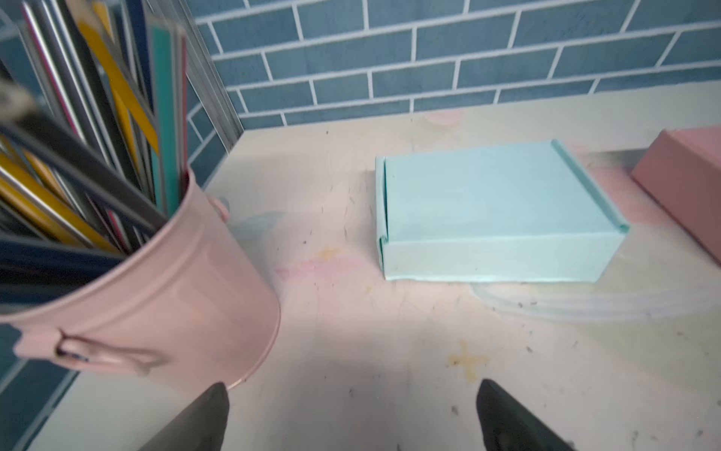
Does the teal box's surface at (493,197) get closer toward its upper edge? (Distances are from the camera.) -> No.
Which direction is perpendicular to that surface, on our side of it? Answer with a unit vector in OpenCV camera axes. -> (-0.12, -0.69, -0.71)
